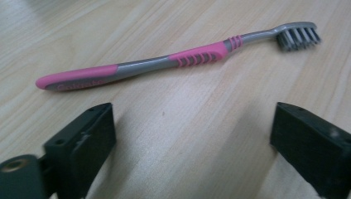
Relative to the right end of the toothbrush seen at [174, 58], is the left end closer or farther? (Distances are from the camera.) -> Closer
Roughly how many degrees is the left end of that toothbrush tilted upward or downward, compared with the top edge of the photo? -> Downward by 13°
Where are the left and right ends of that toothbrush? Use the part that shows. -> [38, 90] and [320, 24]
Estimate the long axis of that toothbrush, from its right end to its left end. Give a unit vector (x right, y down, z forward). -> x=-0.96, y=0.25, z=-0.13
